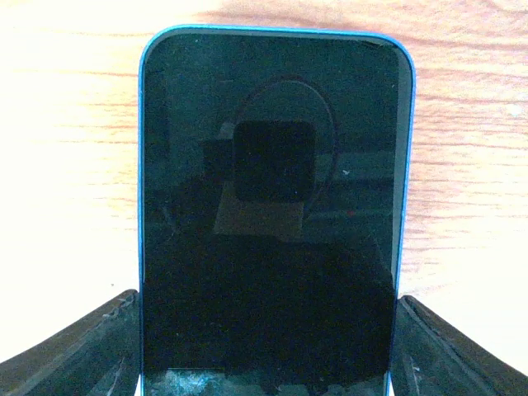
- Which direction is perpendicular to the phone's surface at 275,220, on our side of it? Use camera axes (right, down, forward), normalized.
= (0.04, 0.10, -0.99)
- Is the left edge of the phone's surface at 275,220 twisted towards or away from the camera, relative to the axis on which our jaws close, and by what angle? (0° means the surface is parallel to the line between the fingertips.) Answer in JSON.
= {"direction": "towards", "degrees": 4}
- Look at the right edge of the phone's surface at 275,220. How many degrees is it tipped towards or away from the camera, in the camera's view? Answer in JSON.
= {"direction": "away", "degrees": 5}
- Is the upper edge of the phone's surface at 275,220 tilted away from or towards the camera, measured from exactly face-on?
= Towards
